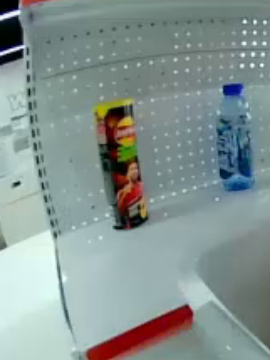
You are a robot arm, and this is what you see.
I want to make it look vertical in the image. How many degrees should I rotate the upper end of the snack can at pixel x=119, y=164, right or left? Turn it 11° right.
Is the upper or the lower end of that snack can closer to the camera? Upper.
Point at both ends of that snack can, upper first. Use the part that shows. x=110, y=101 and x=134, y=227
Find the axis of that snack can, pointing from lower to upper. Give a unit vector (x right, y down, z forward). [-0.23, -0.94, -0.24]
